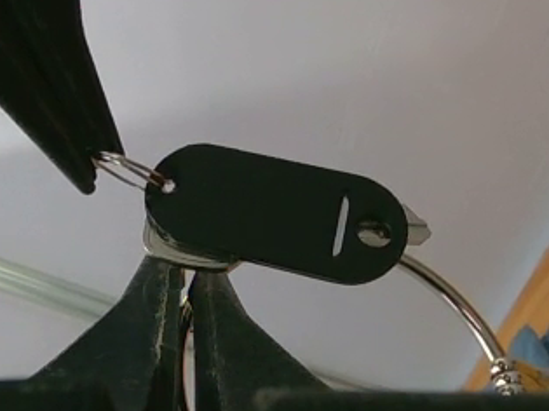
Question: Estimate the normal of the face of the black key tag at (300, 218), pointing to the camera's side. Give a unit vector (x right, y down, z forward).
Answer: (0.04, -0.30, -0.95)

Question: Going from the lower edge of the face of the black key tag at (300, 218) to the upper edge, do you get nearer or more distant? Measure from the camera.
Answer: more distant

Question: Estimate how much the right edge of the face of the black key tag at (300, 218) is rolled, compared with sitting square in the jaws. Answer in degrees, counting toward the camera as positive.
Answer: 4

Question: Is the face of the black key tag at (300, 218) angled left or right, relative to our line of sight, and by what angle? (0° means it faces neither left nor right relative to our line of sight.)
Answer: right by 4 degrees

